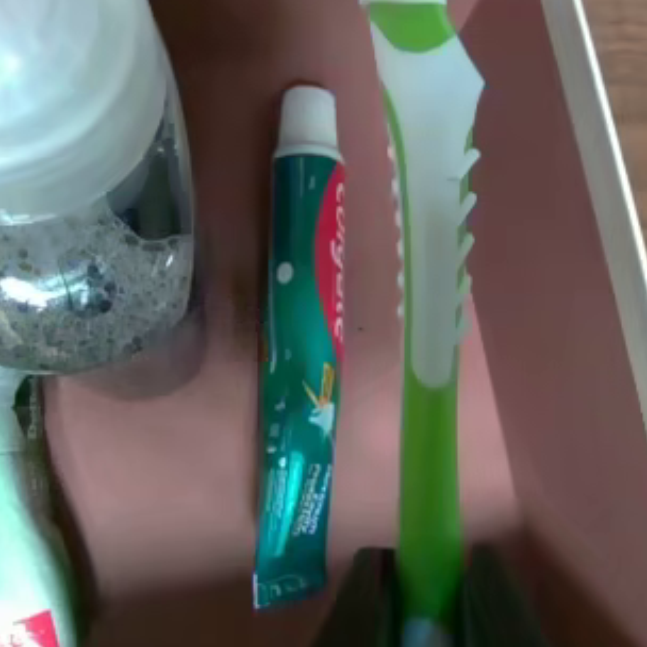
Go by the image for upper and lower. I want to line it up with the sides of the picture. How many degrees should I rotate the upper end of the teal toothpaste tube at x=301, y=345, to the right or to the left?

Turn it 2° left

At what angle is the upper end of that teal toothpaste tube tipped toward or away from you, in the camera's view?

6° away

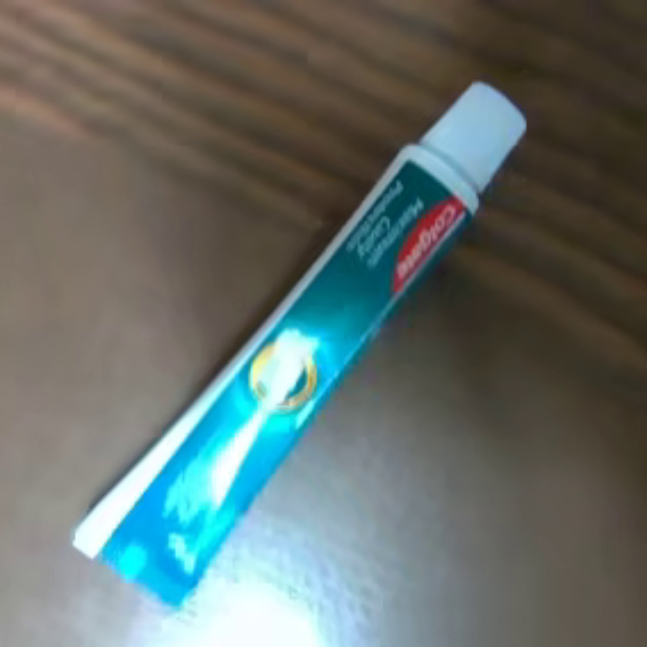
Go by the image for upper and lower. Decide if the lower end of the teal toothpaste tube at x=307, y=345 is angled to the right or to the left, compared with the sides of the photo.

Left

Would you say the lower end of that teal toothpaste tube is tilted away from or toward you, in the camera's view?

Away

